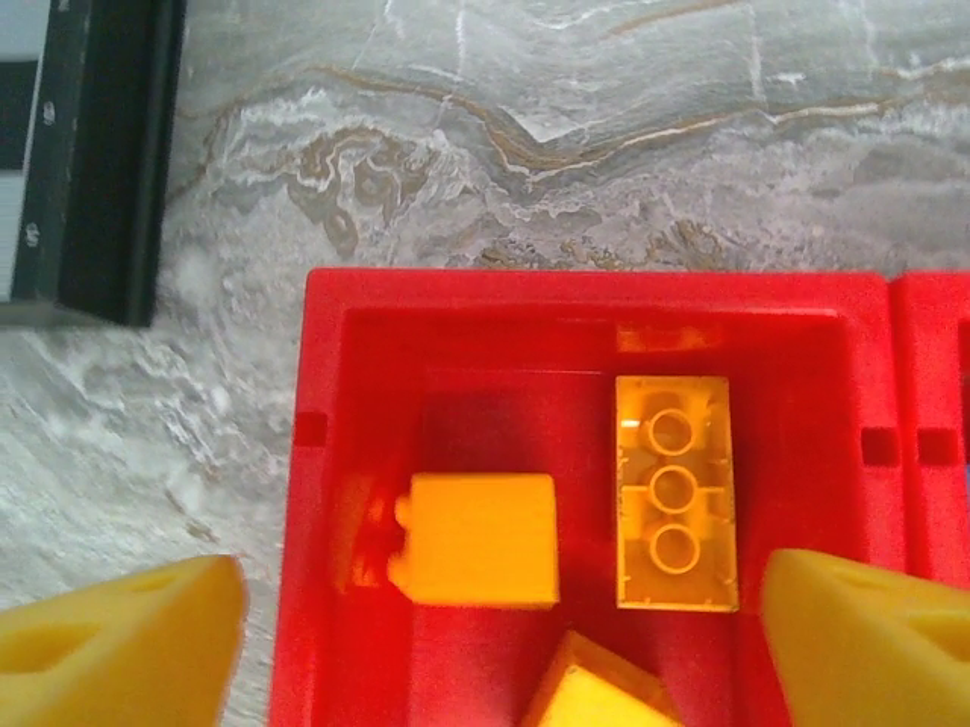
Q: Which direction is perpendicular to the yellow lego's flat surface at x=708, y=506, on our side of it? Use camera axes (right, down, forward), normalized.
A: [-0.16, -0.17, -0.97]
